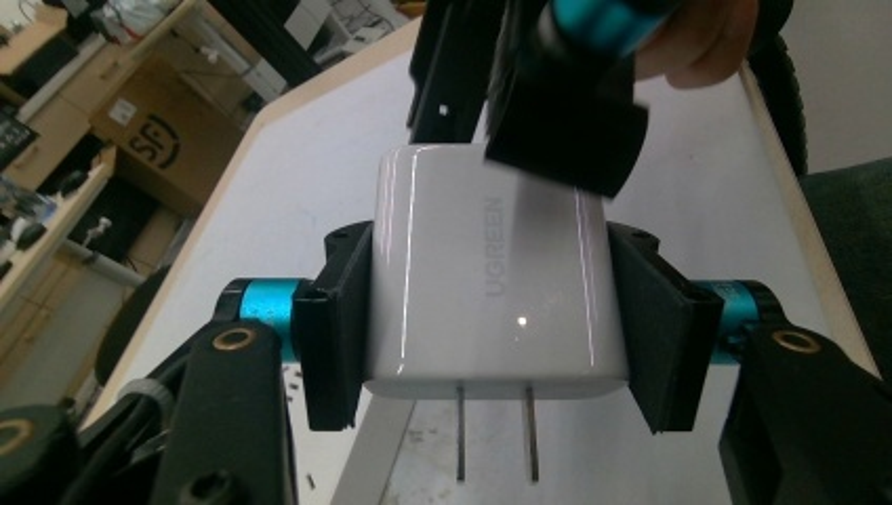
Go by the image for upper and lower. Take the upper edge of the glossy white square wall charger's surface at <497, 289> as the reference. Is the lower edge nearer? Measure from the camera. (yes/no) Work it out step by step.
Normal (right, down, forward): x=-0.03, y=-0.34, z=-0.94
Result: Yes
